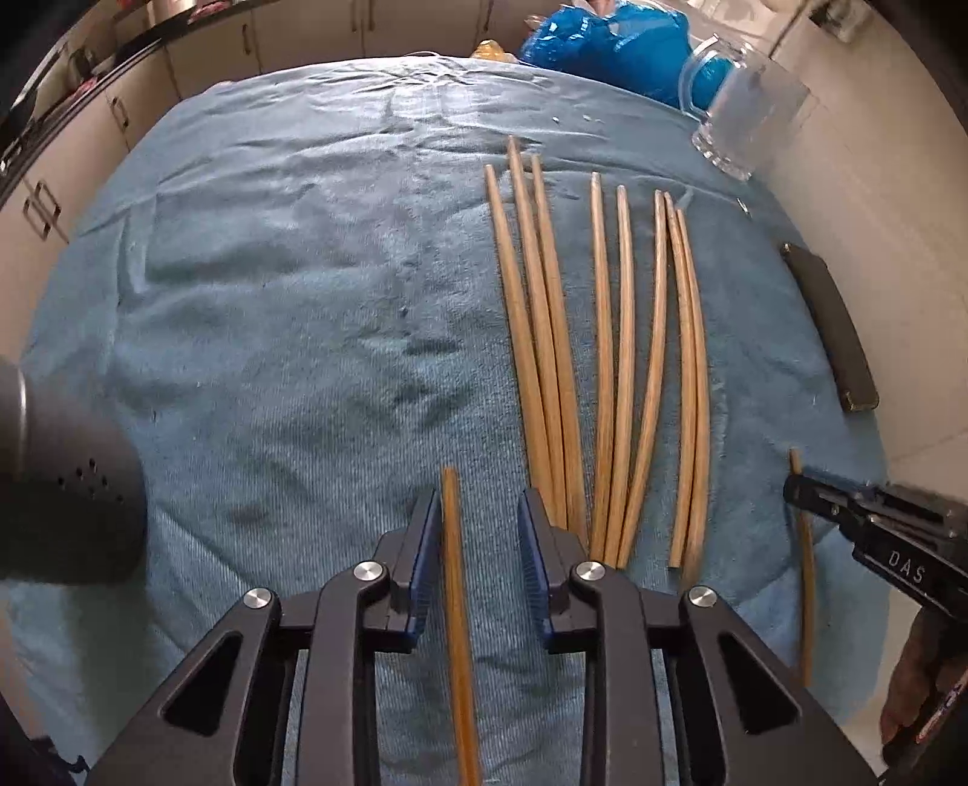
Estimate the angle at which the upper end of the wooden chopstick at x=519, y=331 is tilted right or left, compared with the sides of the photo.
Left by 9°.
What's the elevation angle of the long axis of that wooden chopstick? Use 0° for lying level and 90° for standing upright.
1°.
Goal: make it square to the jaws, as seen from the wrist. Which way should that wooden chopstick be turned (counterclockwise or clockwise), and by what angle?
Turn it clockwise by 7°.
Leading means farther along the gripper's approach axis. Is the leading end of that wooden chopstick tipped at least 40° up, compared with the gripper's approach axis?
Yes.
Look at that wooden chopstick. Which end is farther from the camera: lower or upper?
The upper end.
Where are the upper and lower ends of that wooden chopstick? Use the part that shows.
x=488, y=164 and x=543, y=500
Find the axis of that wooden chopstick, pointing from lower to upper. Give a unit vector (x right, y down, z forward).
[-0.10, -0.93, 0.35]
